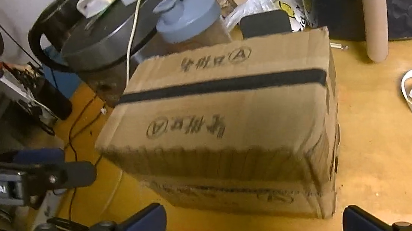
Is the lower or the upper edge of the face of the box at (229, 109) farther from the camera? upper
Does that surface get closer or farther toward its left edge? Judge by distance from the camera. farther
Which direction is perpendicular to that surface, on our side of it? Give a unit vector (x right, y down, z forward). (-0.46, -0.59, -0.66)
